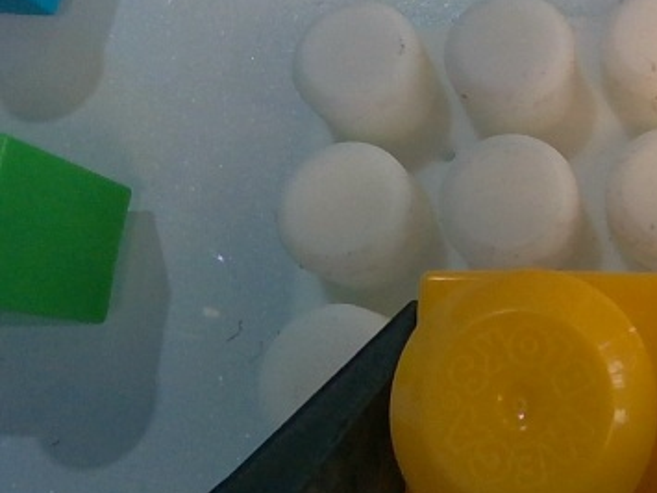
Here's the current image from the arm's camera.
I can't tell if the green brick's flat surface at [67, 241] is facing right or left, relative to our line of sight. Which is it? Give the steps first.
Normal (right, down, forward): [0.94, 0.02, -0.33]
Result: Right.
